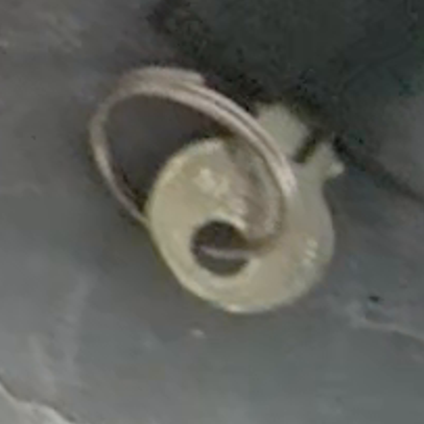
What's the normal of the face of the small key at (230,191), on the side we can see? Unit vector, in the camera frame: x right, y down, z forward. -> x=0.13, y=0.19, z=-0.97
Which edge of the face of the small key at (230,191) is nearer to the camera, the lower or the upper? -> the upper edge
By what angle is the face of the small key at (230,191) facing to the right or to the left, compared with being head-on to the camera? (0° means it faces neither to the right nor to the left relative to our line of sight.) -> to the right by 8°
